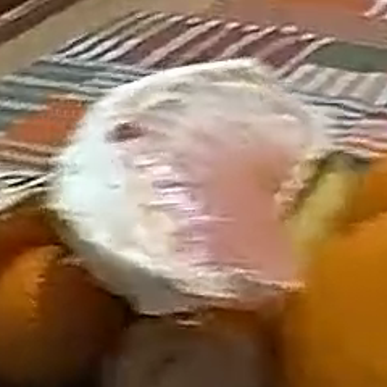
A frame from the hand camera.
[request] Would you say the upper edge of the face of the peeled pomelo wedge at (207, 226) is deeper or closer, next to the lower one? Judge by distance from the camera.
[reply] Deeper.
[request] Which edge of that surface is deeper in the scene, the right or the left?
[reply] The right edge.
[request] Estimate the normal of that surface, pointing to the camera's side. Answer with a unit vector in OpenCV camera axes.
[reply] [0.34, -0.81, -0.47]
